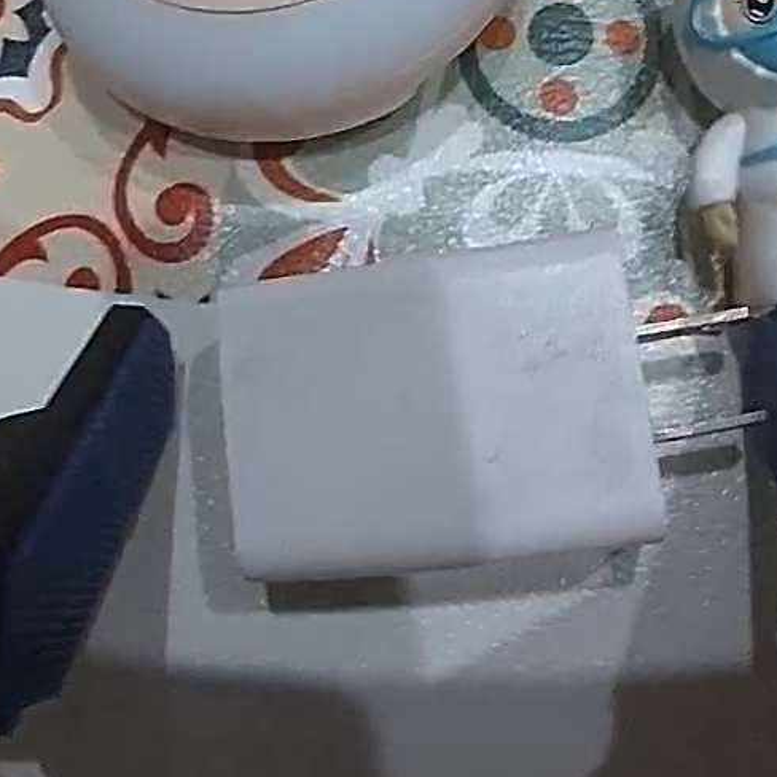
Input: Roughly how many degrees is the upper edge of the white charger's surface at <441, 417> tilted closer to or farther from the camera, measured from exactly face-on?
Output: farther by 2 degrees
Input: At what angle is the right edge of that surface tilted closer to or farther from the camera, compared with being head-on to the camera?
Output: closer by 5 degrees
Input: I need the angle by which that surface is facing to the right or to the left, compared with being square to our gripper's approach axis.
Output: left by 6 degrees
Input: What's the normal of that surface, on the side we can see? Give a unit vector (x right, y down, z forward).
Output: x=-0.13, y=-0.07, z=-0.99
